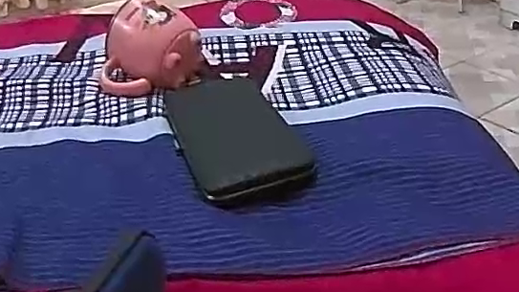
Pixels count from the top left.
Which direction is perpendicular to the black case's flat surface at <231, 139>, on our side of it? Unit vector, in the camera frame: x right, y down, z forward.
[-0.09, -0.84, -0.53]
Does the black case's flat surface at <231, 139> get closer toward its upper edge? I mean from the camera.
No.
